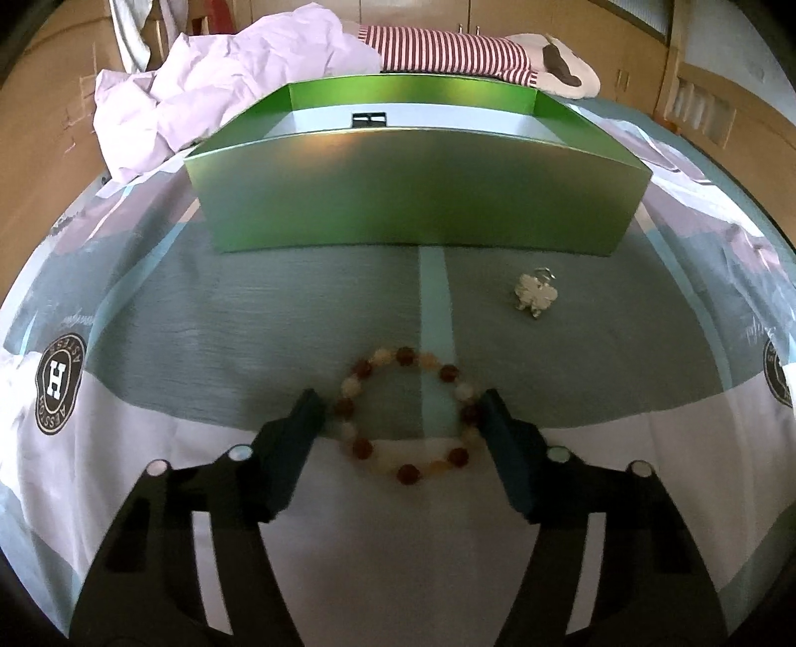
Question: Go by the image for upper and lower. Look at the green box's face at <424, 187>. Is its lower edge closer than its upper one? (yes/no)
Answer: no

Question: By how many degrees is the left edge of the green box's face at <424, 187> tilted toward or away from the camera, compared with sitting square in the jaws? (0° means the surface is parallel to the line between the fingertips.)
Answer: 0°

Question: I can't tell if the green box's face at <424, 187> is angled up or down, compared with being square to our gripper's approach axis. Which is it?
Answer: down

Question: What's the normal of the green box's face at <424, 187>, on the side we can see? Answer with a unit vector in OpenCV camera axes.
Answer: (0.01, 0.82, -0.57)

